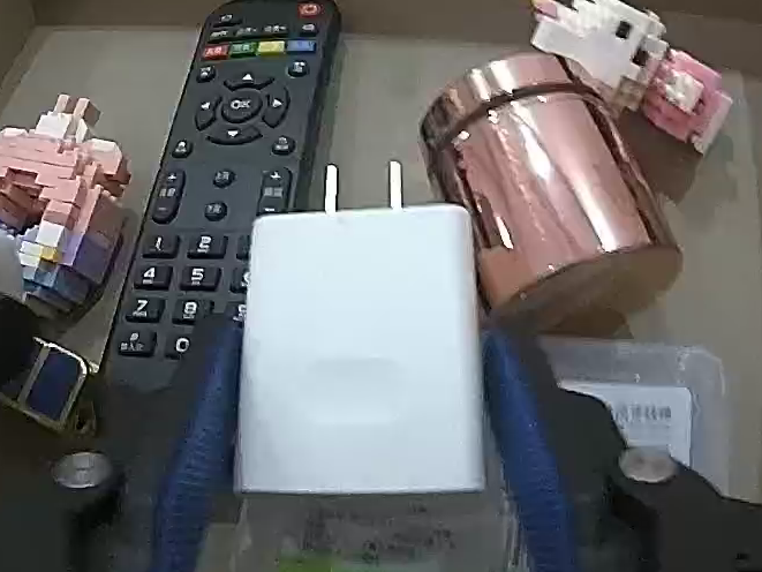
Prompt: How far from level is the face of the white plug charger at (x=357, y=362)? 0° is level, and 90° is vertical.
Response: 2°

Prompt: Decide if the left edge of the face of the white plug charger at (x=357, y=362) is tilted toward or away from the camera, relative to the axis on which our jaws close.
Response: Away

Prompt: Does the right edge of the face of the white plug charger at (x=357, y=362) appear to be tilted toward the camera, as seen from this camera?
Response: Yes

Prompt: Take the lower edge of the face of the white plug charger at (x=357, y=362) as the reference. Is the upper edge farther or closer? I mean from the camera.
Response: Farther

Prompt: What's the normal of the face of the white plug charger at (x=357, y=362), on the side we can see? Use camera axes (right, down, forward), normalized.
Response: x=-0.12, y=-0.44, z=-0.89

